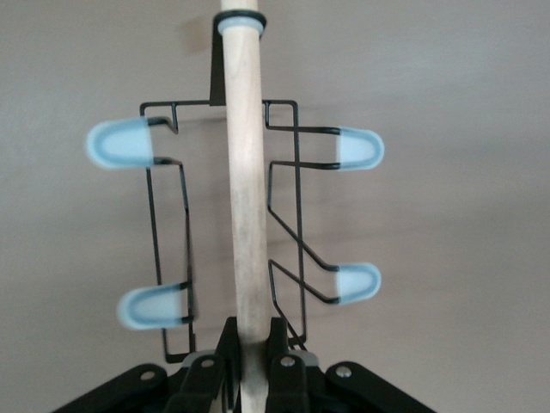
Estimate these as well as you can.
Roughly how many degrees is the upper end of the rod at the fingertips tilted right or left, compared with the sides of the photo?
2 degrees left.
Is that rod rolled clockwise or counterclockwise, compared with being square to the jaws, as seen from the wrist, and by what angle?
1 degree counterclockwise.
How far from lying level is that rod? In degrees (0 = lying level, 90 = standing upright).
5 degrees.
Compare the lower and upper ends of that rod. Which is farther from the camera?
Lower.
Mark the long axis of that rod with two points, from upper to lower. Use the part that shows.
(240, 26) and (257, 412)
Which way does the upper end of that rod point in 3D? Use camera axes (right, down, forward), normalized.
[-0.03, -0.99, -0.11]
